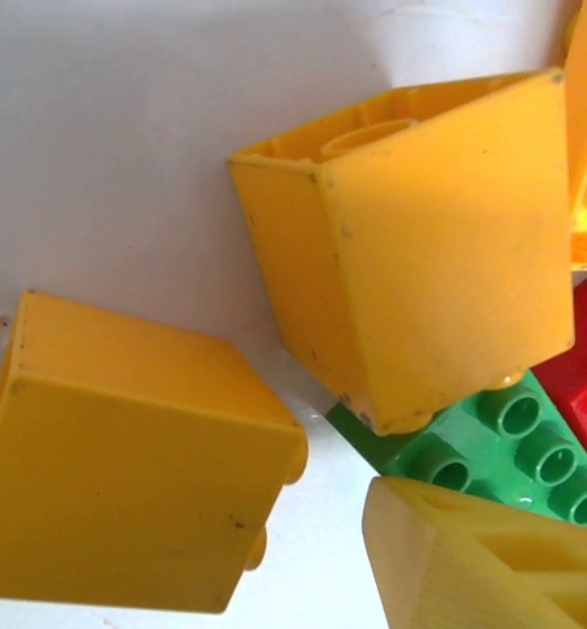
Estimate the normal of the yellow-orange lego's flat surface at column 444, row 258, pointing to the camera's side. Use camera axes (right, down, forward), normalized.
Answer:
[0.40, 0.31, -0.86]
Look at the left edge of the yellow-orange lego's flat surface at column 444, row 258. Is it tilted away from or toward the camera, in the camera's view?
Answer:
toward
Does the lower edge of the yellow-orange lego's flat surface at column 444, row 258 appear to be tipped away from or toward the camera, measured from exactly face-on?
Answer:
away
